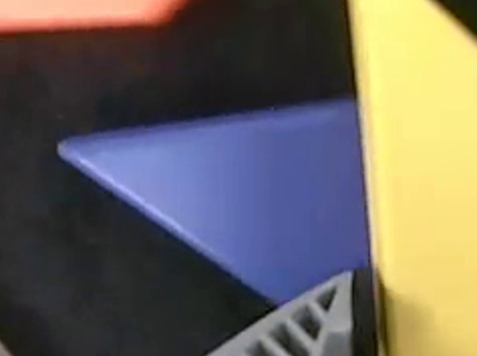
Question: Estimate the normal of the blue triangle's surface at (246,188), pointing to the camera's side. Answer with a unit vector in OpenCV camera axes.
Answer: [-0.09, 0.12, -0.99]

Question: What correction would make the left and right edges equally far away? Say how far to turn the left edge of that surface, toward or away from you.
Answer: Turn it toward me by 5 degrees

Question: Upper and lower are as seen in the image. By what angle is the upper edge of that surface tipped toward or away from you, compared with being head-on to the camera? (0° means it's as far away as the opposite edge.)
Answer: Toward by 7 degrees

